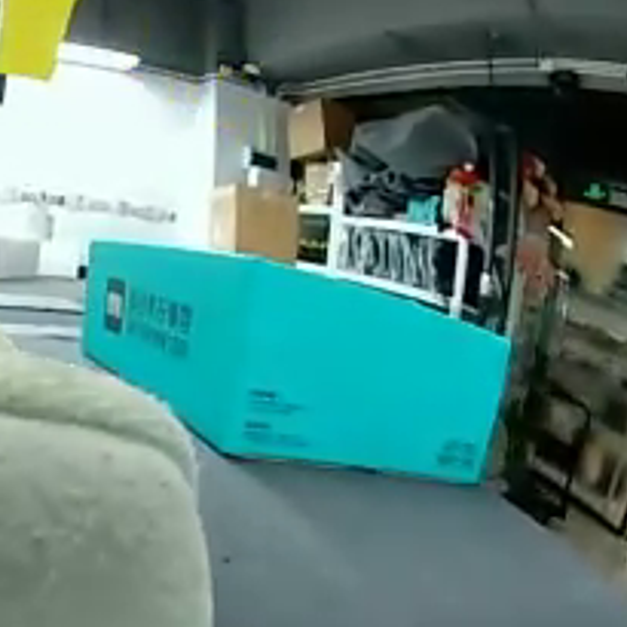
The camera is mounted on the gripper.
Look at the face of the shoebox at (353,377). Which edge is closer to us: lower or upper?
The upper edge.
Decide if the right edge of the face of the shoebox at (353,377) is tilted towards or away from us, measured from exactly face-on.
Away from us.
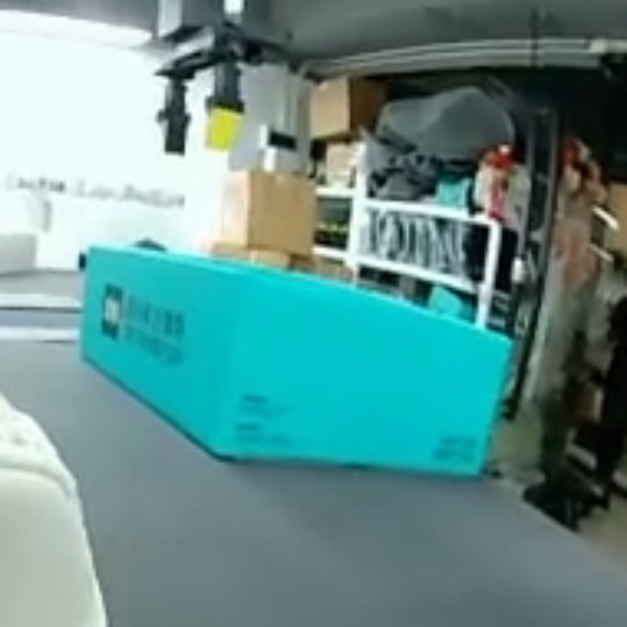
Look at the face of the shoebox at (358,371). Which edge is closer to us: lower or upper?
The upper edge.
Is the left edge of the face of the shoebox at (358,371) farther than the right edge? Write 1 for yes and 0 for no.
0
